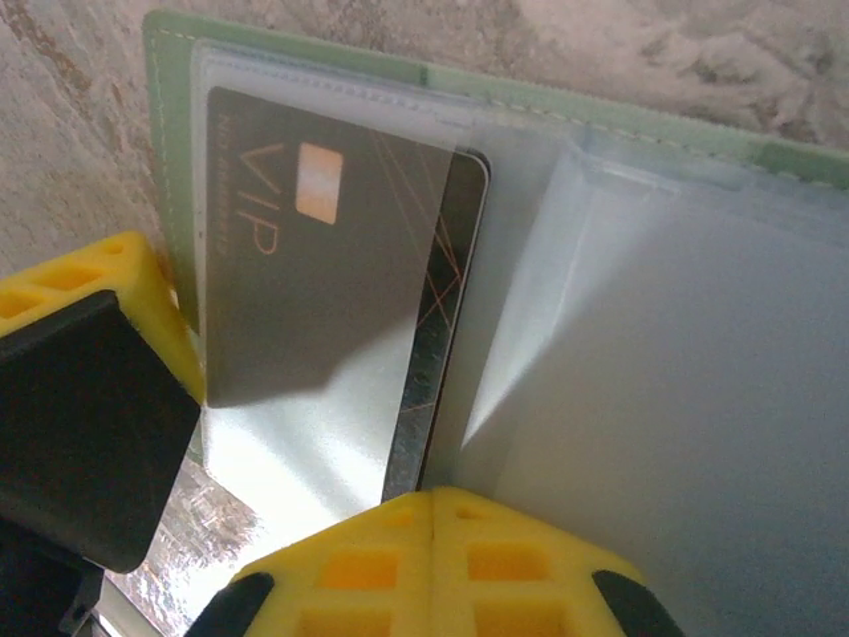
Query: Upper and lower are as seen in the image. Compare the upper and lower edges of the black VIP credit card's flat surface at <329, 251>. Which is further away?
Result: lower
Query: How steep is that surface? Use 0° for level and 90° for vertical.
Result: 1°
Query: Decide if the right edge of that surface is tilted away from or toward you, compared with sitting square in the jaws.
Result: toward
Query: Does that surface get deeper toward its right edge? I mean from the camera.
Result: no
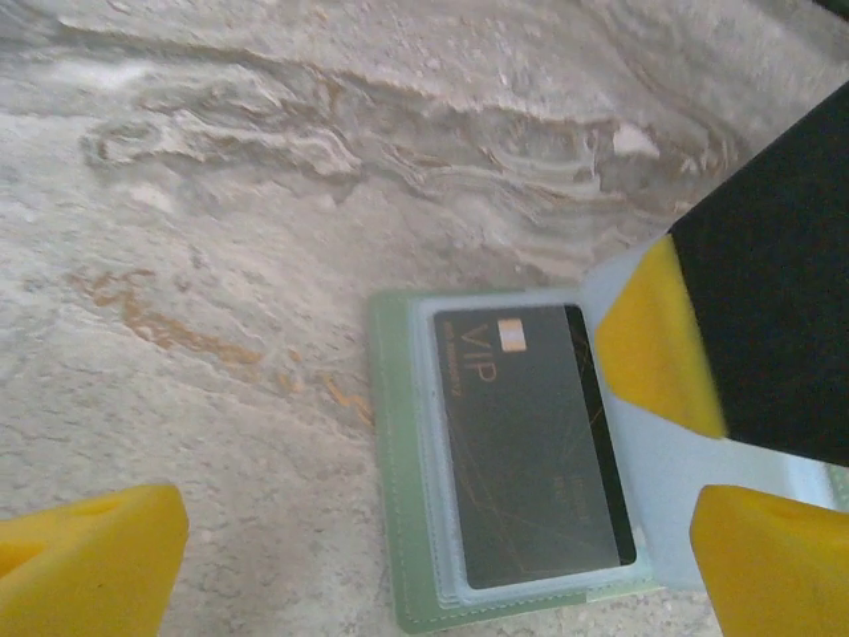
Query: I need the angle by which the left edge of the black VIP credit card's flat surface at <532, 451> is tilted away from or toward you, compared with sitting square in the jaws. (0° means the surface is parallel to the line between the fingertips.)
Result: 9° toward
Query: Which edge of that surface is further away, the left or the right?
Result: right
